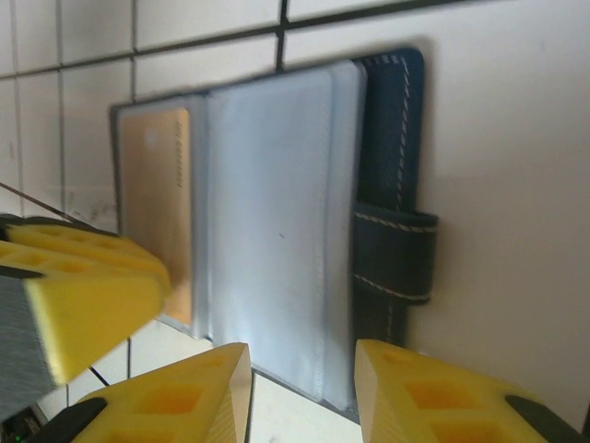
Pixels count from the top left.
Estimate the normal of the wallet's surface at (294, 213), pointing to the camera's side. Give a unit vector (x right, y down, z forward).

[-0.64, 0.07, -0.77]

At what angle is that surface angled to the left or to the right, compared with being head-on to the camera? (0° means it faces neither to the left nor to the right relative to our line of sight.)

40 degrees to the left

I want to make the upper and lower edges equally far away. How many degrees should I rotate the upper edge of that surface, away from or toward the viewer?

turn it 4 degrees away from the viewer

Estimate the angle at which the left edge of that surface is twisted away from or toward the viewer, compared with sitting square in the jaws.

39 degrees away from the viewer

